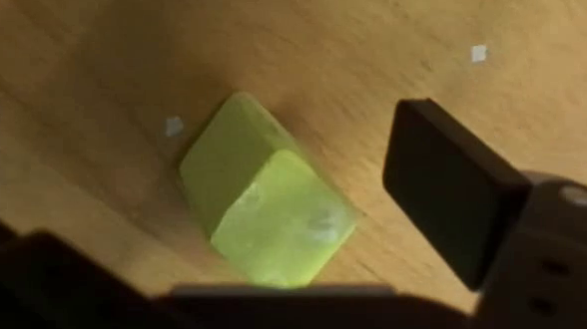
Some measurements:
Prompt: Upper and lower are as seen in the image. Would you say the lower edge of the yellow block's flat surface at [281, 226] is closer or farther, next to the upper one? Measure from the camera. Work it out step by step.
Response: Normal (right, down, forward): (0.23, 0.37, -0.90)
Result: Farther

